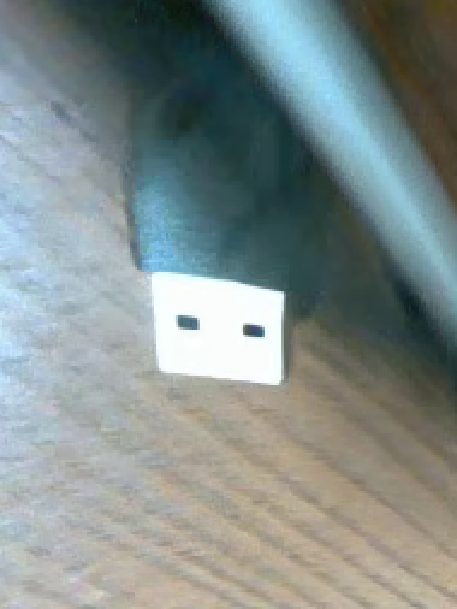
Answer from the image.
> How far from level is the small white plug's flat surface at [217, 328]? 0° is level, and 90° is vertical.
1°
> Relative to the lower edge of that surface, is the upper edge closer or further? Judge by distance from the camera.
Closer
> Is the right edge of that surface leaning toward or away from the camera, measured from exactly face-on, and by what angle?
2° away
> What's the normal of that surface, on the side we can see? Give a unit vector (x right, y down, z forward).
x=0.04, y=0.50, z=-0.86
